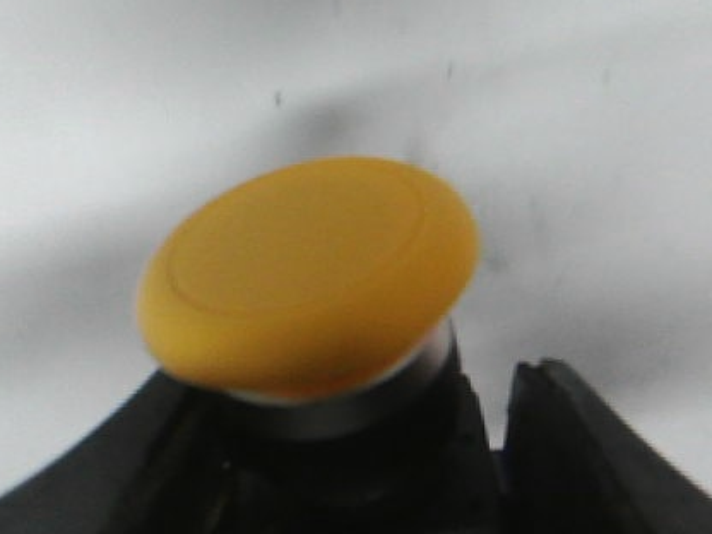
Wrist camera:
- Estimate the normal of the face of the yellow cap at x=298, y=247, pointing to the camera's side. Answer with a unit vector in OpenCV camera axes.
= [-0.18, -0.77, -0.61]
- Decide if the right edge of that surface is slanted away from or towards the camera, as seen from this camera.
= Towards the camera
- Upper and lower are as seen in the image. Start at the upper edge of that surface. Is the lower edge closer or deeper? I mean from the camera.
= Closer
